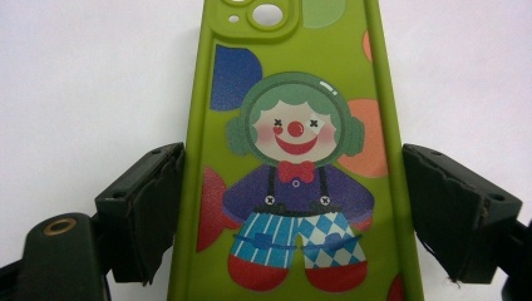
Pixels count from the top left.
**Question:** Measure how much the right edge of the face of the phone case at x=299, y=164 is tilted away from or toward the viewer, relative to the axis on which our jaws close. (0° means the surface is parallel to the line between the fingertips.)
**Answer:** 0°

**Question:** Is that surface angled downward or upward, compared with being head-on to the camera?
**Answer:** Upward

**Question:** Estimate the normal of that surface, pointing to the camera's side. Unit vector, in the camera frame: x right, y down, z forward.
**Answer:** x=0.01, y=-0.33, z=-0.94

